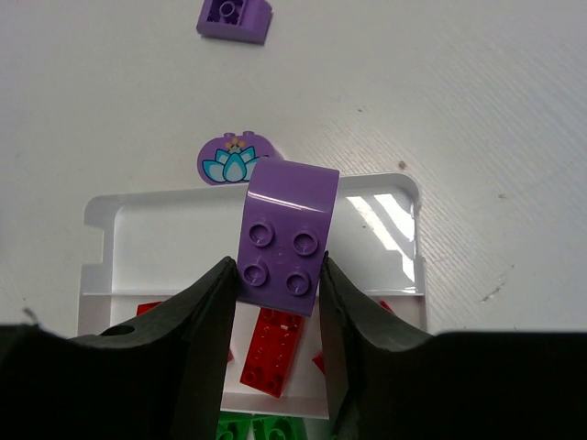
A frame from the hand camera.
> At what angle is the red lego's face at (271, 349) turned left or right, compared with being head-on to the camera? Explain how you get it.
Normal (right, down, forward): [-0.25, -0.17, -0.95]
Result: 18° left.
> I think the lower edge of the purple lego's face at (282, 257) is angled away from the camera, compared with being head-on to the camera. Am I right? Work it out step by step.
Normal (right, down, forward): [-0.11, 0.23, -0.97]
Result: Yes.
